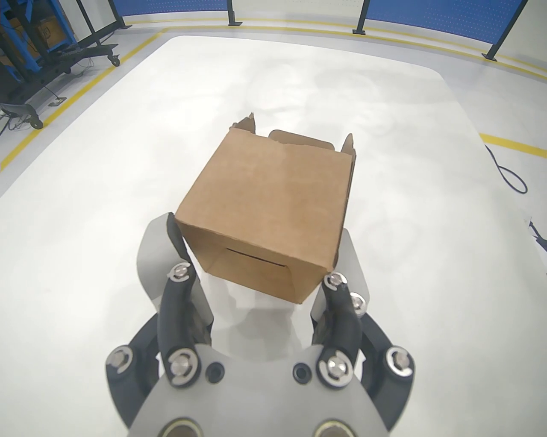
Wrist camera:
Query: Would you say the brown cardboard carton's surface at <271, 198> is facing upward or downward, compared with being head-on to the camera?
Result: Up
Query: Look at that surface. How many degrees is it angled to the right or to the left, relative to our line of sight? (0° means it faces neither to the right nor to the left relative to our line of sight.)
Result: 3° right
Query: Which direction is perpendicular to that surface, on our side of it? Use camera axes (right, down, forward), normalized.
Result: (0.05, -0.53, -0.84)
